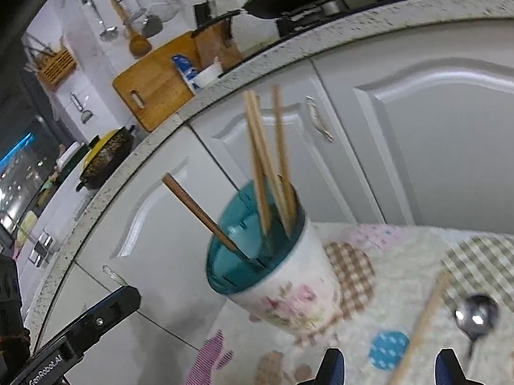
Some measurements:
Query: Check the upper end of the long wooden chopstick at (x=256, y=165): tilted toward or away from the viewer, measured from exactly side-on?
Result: toward the viewer
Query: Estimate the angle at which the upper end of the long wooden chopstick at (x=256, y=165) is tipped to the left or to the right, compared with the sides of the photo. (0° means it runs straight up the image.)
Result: 8 degrees to the left
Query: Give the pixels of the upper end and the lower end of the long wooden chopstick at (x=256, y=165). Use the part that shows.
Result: (x=248, y=94) and (x=268, y=236)
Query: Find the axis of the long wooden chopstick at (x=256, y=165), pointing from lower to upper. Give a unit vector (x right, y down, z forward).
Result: x=-0.19, y=-0.93, z=-0.30
